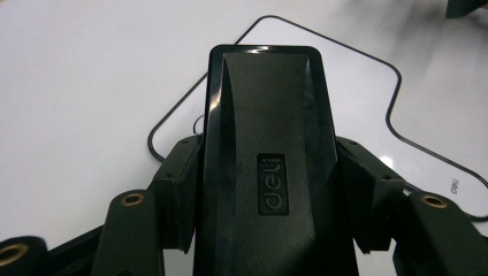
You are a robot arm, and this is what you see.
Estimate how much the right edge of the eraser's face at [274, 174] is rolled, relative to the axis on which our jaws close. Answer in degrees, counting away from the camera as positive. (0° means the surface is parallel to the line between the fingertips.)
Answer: 3
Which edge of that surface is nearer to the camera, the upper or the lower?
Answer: the lower edge
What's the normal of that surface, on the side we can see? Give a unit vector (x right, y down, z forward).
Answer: x=0.05, y=-0.41, z=-0.91
